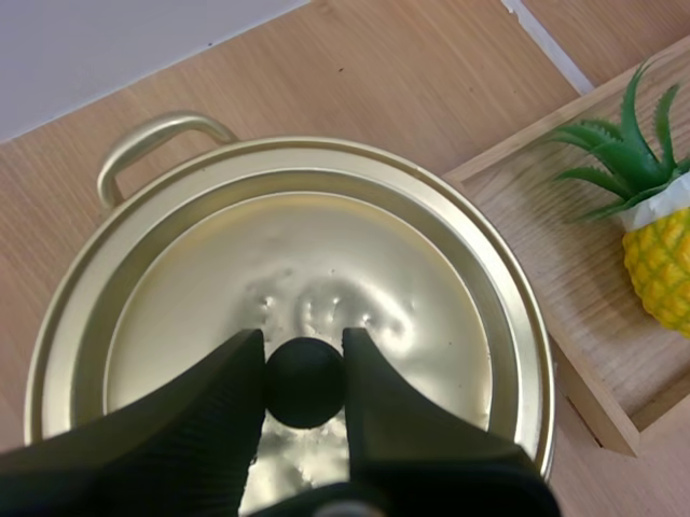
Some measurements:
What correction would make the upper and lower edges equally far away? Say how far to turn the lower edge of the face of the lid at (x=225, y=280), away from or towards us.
Turn it 7 degrees away from us

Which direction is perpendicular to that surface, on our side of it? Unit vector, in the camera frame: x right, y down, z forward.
x=0.02, y=-0.17, z=-0.99

